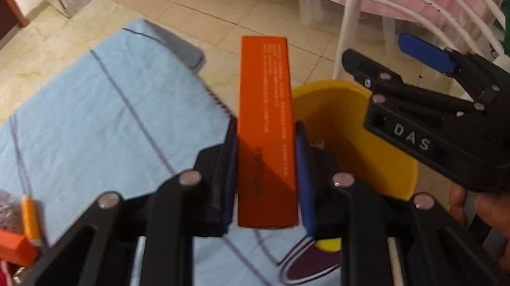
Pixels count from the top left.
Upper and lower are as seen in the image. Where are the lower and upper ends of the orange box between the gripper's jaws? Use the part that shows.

(267,228) and (264,35)

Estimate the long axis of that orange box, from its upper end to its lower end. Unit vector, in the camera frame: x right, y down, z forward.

x=0.00, y=0.96, z=-0.27

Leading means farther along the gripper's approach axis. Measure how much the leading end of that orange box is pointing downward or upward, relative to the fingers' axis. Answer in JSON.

{"direction": "up", "degrees": 43}

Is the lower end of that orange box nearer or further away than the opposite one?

nearer

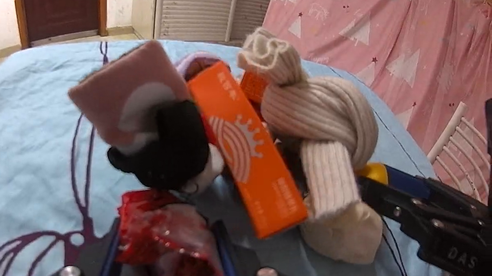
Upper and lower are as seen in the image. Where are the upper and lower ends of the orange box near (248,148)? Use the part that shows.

(203,70) and (286,229)

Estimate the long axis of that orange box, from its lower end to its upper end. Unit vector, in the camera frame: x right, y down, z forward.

x=-0.44, y=-0.80, z=0.41

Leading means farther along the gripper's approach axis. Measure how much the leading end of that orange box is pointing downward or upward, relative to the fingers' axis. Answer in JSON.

{"direction": "up", "degrees": 48}

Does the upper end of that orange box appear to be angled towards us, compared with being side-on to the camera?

nope

